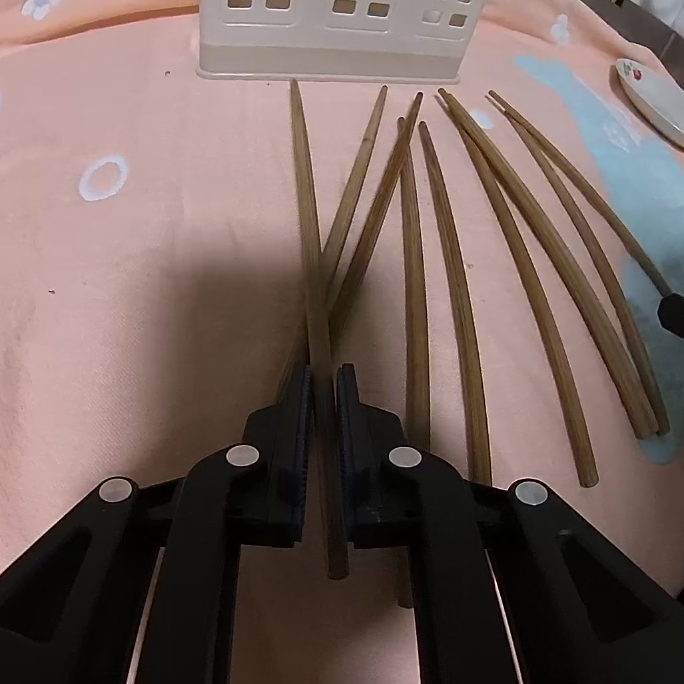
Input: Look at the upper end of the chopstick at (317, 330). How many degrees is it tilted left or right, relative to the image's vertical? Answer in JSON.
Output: {"direction": "left", "degrees": 5}
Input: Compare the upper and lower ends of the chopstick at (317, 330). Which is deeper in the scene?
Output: the upper end
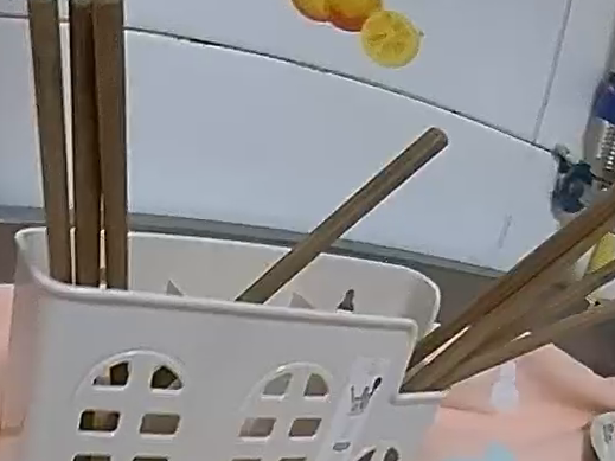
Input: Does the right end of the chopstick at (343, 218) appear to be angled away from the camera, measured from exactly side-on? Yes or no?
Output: no
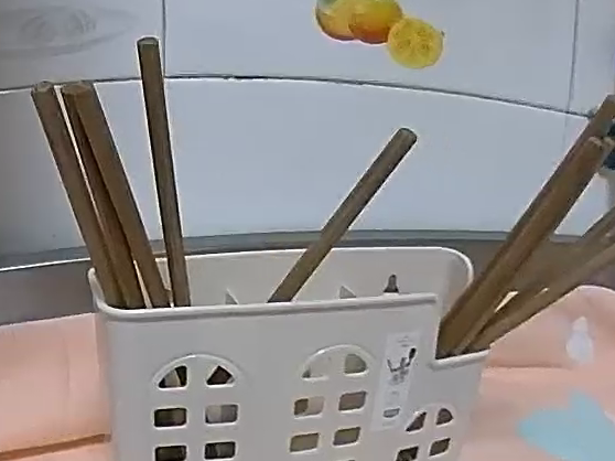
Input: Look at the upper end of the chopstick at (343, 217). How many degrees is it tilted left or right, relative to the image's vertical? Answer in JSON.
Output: {"direction": "right", "degrees": 38}
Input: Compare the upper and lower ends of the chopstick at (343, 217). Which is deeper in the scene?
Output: the lower end
